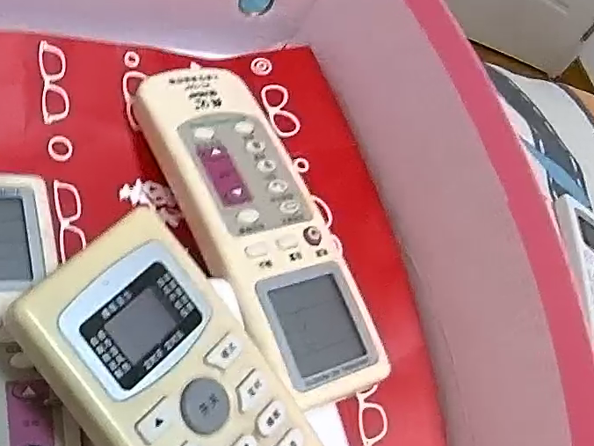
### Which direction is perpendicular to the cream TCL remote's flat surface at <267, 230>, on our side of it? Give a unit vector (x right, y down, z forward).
[0.43, -0.54, -0.72]

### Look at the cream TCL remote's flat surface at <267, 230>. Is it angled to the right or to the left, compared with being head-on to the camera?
right

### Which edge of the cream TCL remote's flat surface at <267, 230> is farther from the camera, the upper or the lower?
upper

